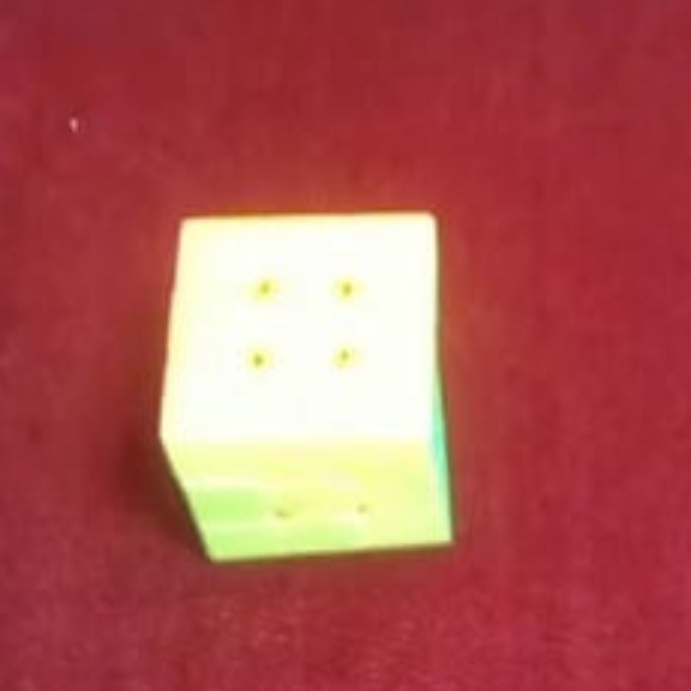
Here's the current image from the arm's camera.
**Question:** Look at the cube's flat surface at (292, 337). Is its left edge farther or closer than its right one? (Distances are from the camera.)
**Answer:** Farther.

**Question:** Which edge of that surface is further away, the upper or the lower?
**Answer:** Upper.

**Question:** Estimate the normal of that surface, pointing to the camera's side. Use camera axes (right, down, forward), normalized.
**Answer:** x=-0.10, y=-0.57, z=-0.82

